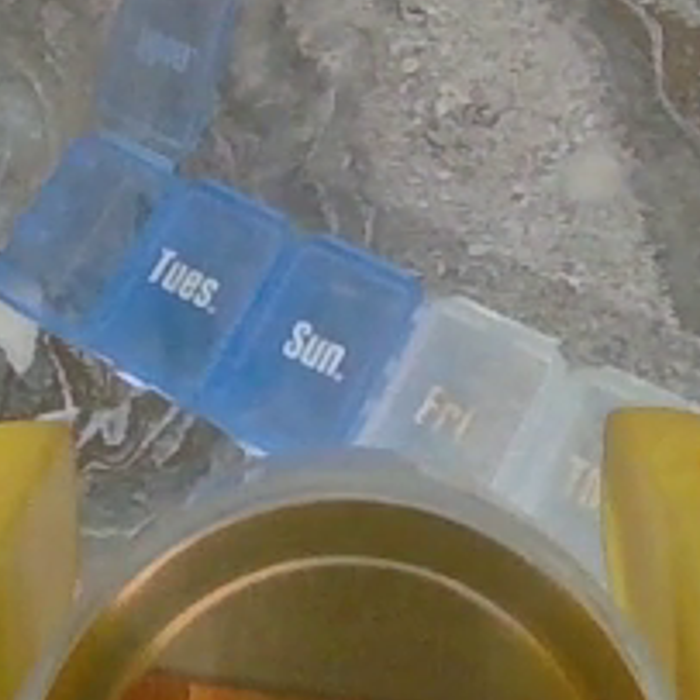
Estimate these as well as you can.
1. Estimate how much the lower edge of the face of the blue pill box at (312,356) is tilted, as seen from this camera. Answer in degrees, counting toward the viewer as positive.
-13
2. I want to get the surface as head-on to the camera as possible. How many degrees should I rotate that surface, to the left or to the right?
Turn it 10 deg right.
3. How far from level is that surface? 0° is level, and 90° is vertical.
31 deg.
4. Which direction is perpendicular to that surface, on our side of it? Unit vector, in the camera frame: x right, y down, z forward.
(-0.15, 0.22, -0.96)
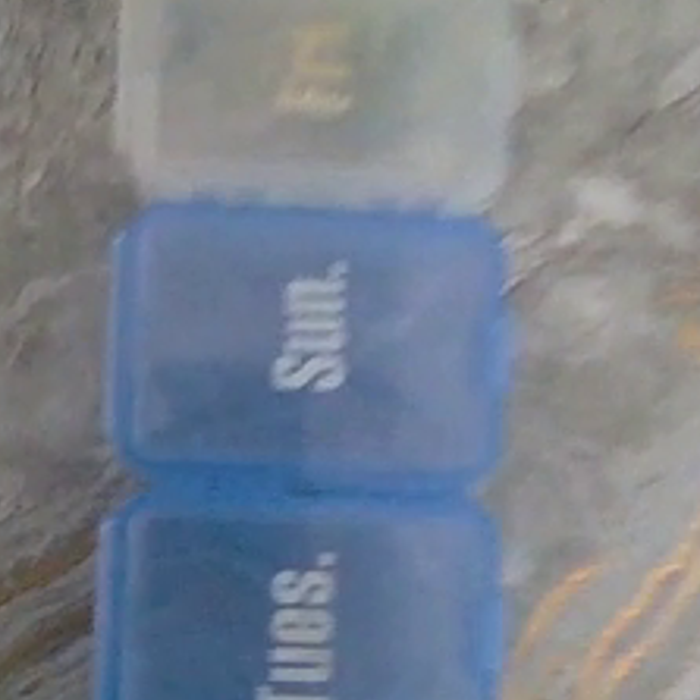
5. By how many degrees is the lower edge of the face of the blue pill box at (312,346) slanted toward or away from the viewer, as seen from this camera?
6 deg toward.
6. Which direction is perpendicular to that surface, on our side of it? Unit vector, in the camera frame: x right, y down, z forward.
(0.15, -0.10, -0.98)
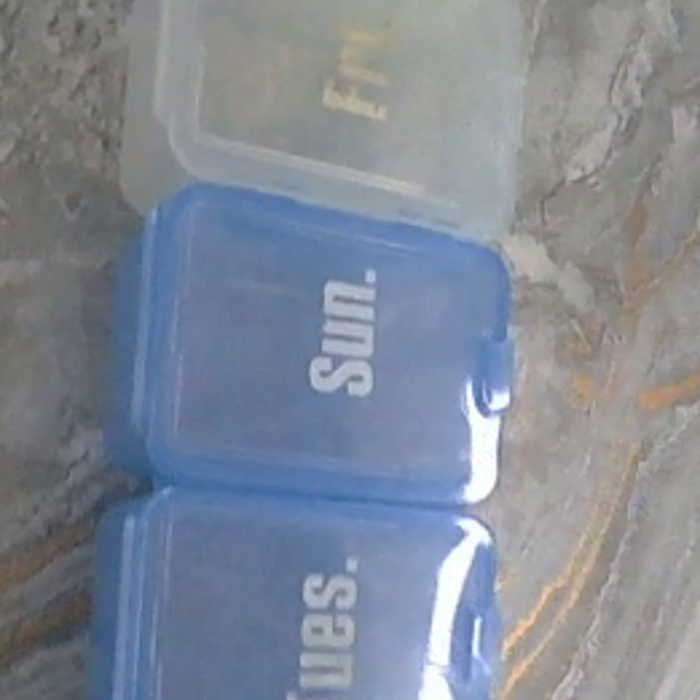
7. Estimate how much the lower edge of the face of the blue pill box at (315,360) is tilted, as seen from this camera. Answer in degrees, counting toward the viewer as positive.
8
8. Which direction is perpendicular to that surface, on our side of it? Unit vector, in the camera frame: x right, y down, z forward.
(0.45, -0.14, -0.88)
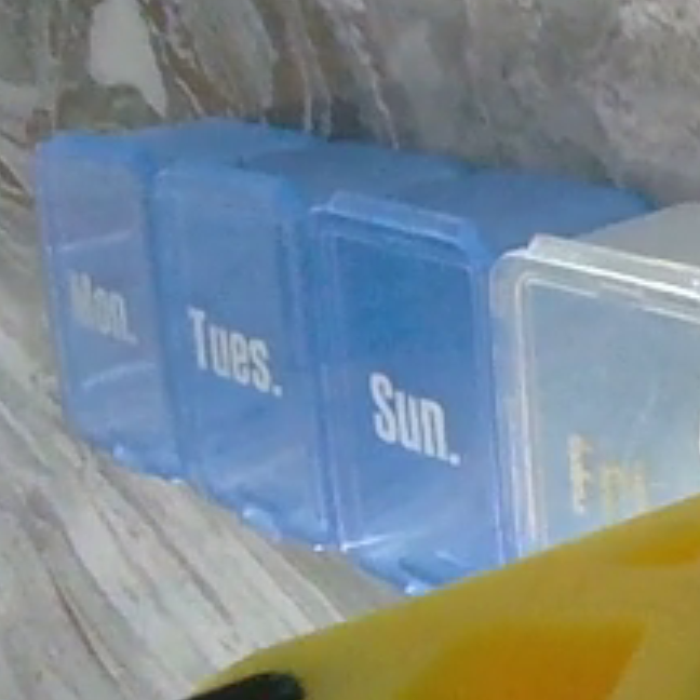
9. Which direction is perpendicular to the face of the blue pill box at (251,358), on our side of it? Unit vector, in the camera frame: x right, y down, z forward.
(-0.82, 0.23, -0.53)
